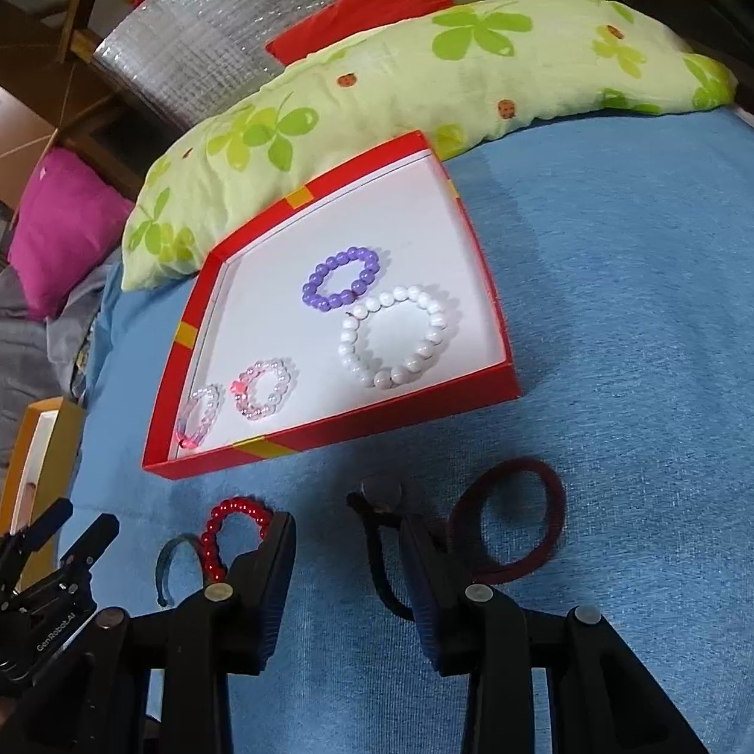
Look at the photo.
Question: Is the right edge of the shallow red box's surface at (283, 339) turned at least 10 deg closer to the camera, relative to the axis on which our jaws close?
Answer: Yes

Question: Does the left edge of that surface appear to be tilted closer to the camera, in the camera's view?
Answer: No

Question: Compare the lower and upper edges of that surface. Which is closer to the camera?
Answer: Lower

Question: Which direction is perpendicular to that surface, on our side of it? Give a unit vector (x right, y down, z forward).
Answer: [-0.47, -0.47, -0.75]

